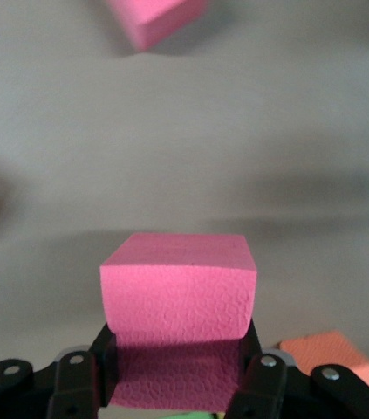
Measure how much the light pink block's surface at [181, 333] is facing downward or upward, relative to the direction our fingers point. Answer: Downward by 6°.
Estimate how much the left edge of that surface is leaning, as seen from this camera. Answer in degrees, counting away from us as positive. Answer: 7
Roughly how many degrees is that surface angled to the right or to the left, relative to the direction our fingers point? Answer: To the left by 2°.
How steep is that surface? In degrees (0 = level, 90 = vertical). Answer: 12°.
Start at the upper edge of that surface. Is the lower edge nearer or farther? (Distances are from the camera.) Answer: Farther.
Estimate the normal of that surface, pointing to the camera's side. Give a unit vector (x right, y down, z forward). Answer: [-0.09, 0.18, -0.98]
